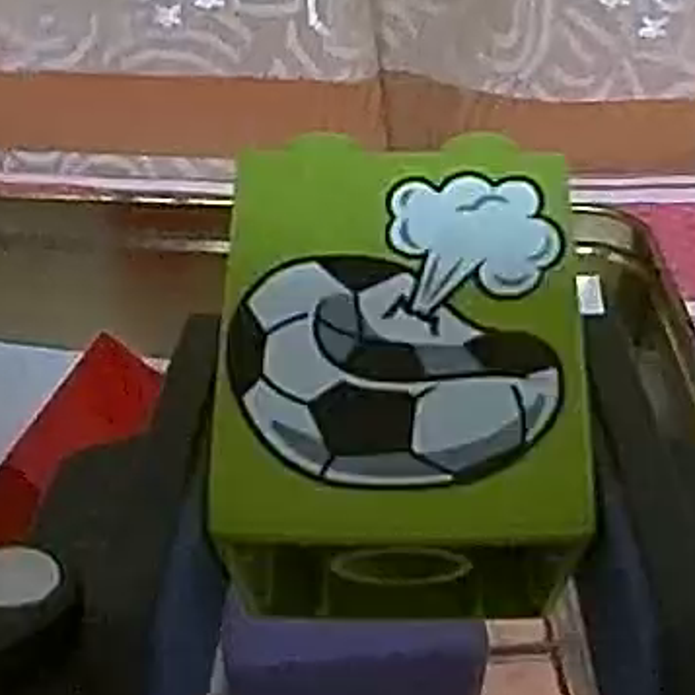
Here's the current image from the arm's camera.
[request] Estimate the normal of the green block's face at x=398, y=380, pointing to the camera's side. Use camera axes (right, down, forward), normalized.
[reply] (-0.05, -0.45, -0.89)
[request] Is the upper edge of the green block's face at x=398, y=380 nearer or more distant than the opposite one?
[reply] more distant
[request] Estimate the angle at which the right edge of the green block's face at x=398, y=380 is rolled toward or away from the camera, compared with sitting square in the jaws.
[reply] 1 degree toward
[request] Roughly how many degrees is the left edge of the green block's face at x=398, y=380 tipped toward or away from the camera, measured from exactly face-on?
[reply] 1 degree away
